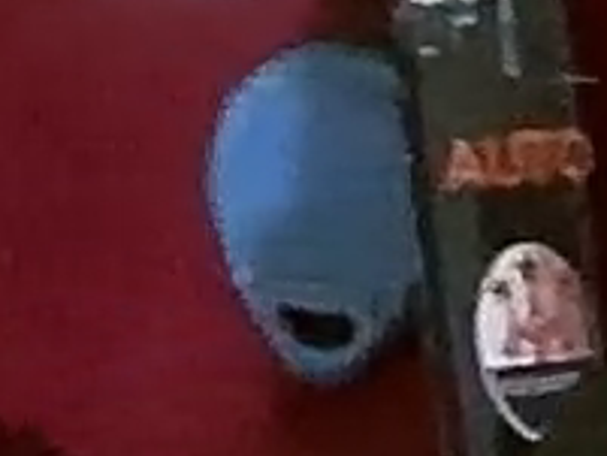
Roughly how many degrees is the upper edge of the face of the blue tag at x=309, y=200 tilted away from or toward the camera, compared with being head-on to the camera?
3 deg away from the camera

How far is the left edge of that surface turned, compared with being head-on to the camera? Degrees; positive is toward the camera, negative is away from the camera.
-21

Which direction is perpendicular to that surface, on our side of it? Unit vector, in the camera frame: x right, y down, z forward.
[-0.36, -0.03, -0.93]

